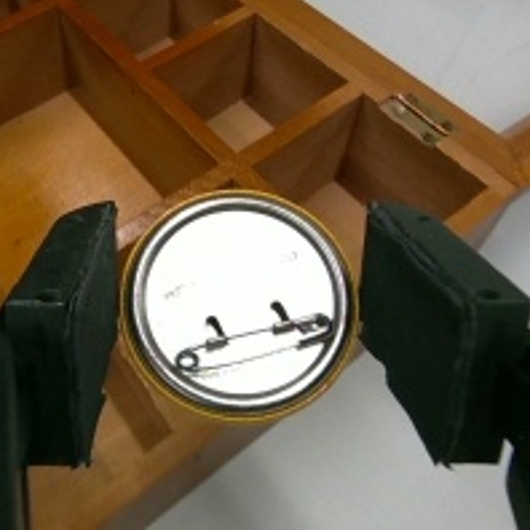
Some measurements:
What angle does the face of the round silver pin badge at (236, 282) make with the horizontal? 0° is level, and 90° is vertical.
11°
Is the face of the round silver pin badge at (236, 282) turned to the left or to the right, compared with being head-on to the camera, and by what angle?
3° right
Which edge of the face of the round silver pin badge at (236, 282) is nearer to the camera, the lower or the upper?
lower
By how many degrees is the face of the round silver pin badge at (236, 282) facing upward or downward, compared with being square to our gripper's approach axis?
40° up
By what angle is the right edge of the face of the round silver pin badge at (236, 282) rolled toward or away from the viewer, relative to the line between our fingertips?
2° toward
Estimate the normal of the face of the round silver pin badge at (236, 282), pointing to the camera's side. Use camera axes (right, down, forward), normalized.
(0.09, -0.31, -0.95)
